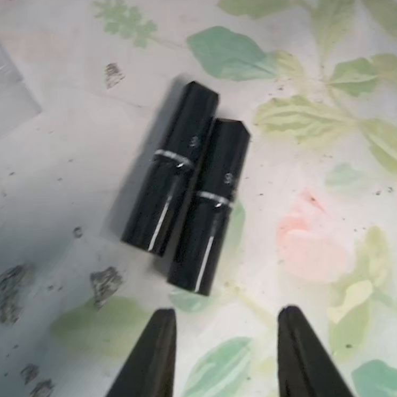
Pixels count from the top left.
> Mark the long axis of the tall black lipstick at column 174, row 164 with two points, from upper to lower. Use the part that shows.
column 205, row 86 and column 141, row 249
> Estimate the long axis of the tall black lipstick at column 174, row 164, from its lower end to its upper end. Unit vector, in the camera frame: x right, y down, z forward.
(0.36, -0.93, 0.12)
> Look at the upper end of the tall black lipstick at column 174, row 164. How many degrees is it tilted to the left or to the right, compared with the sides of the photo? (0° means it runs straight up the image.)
21° to the right
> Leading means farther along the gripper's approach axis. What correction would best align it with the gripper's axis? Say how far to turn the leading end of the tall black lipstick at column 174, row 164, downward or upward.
turn it 41° downward
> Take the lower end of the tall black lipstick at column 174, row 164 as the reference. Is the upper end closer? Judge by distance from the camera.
nope
